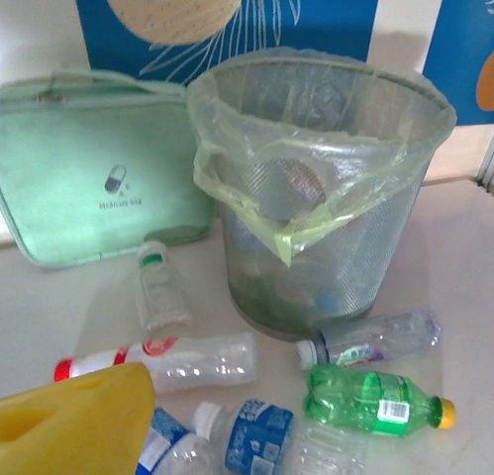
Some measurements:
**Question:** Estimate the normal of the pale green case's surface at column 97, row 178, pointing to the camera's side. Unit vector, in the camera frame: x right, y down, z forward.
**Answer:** (0.34, 0.57, -0.75)

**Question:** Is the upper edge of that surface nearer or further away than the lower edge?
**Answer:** nearer

